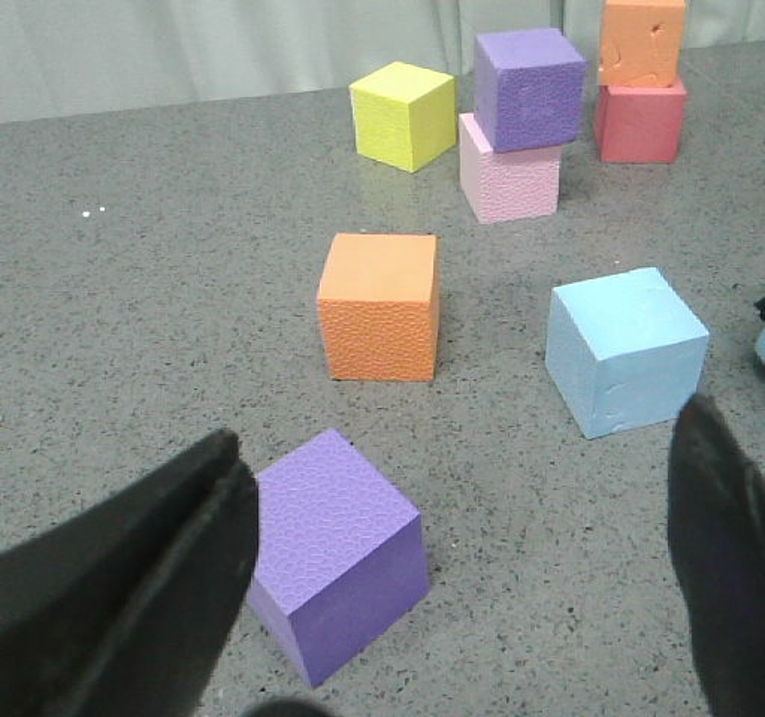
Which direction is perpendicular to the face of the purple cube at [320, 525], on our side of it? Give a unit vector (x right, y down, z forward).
[-0.09, -0.72, -0.69]

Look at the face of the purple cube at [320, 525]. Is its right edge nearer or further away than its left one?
nearer

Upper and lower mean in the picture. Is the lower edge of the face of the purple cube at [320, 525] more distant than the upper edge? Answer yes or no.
no

